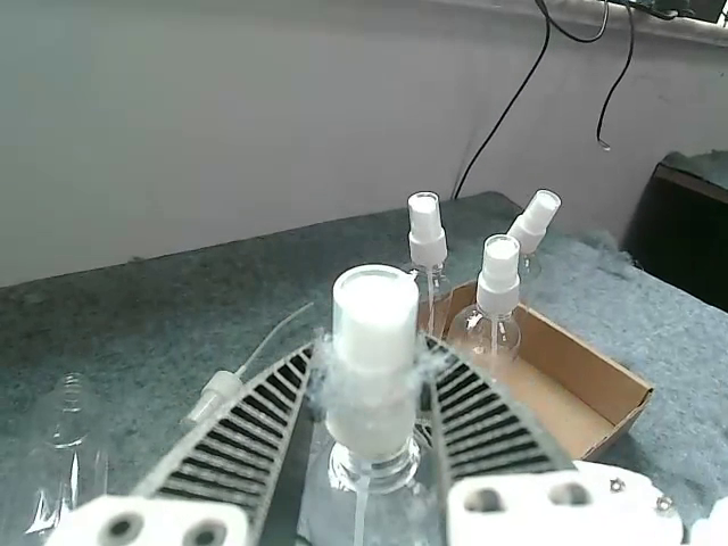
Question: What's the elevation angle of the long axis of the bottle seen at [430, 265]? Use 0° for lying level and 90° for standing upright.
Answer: 72°

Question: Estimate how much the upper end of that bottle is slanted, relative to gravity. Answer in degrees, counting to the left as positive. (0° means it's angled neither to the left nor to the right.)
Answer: 17

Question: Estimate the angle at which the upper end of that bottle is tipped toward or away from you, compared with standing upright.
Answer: 8° toward

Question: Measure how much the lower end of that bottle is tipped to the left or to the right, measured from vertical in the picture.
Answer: 6° right

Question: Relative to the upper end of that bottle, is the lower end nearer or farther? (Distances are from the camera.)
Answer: farther

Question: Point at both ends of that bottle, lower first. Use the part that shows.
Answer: [437, 338] and [422, 192]

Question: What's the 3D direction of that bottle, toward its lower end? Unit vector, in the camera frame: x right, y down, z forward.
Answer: x=0.16, y=0.81, z=0.56

